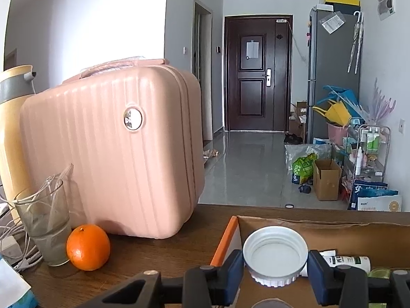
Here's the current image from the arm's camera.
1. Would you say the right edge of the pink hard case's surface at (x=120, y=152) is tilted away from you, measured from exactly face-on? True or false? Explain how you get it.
Normal (right, down, forward): x=-0.23, y=0.31, z=-0.92
Result: False.
